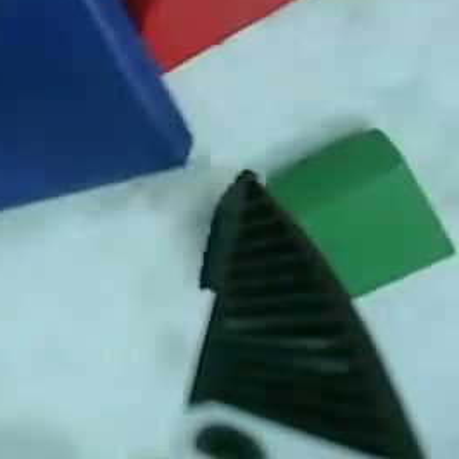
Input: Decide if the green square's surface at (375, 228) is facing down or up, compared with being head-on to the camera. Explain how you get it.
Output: Normal (right, down, forward): x=0.34, y=0.68, z=-0.65
Result: Down.
